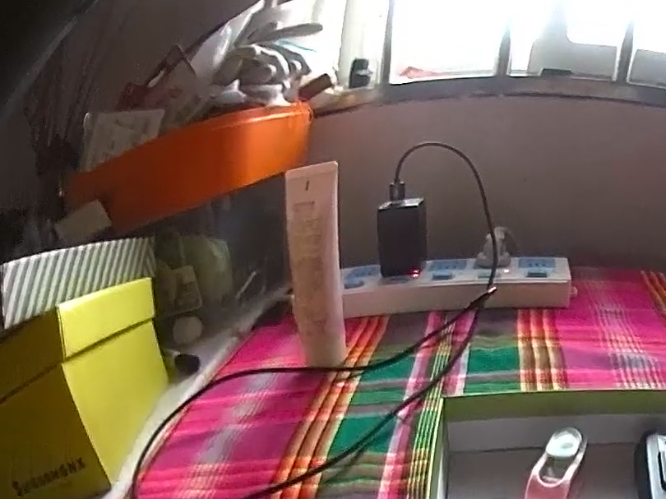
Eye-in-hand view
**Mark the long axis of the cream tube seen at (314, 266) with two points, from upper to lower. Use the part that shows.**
(314, 164) and (324, 368)

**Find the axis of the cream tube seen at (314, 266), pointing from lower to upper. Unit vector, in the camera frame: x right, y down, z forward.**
[-0.10, -0.99, -0.14]

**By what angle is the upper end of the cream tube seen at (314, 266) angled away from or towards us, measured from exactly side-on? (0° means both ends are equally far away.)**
10° towards

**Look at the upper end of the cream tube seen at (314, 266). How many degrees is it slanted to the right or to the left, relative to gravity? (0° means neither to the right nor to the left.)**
3° right

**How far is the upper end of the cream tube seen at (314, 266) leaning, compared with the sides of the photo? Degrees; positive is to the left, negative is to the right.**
3

